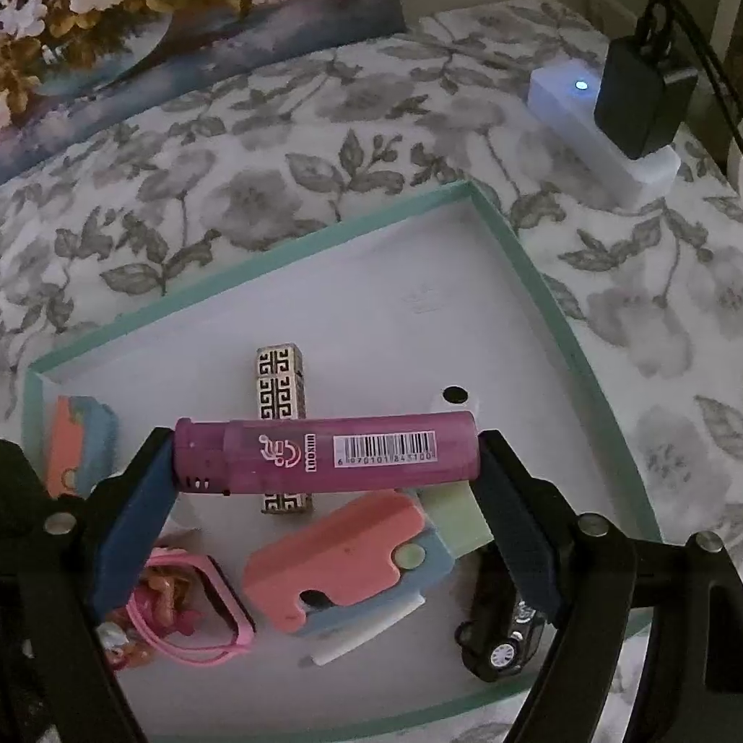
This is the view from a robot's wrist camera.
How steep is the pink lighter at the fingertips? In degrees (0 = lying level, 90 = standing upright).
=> 16 degrees
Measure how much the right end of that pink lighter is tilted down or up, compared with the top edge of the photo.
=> 3 degrees up
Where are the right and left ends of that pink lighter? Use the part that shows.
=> (478, 444) and (173, 458)
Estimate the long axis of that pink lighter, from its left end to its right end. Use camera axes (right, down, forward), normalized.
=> (0.99, -0.04, 0.17)
